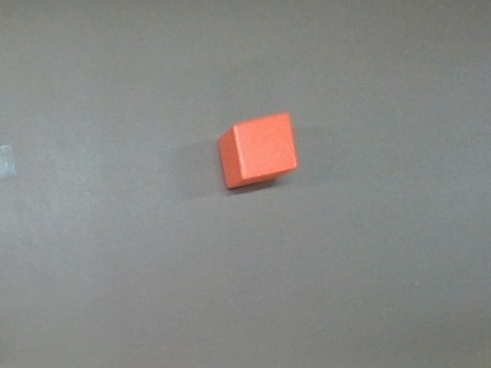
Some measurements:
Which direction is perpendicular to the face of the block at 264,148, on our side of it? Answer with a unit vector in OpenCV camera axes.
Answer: (0.27, -0.15, -0.95)
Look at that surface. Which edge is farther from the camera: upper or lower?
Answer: the upper edge
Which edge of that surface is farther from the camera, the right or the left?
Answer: the right edge
